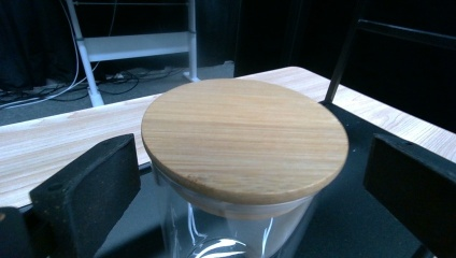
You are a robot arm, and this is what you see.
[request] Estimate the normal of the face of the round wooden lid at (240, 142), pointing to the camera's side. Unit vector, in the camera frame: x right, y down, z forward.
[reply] (0.08, -0.82, -0.57)
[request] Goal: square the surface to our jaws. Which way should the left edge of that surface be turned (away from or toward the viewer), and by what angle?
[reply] Turn it 5° away from the viewer
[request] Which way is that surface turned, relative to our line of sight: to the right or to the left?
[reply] Right
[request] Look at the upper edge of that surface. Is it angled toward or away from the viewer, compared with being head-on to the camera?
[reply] Away
